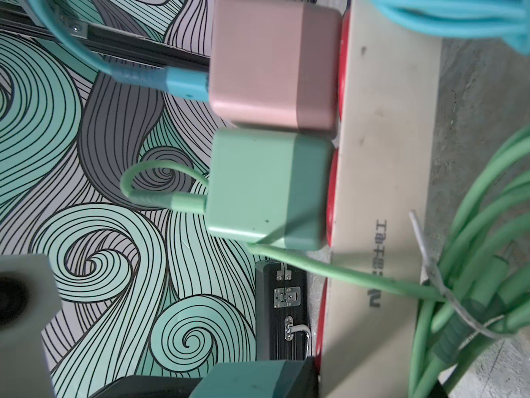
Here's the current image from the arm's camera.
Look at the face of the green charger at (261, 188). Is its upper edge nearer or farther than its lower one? farther
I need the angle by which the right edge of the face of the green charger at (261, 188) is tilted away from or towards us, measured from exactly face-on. towards by 26 degrees
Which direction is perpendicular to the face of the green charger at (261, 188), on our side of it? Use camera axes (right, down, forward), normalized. (-0.42, -0.09, -0.90)
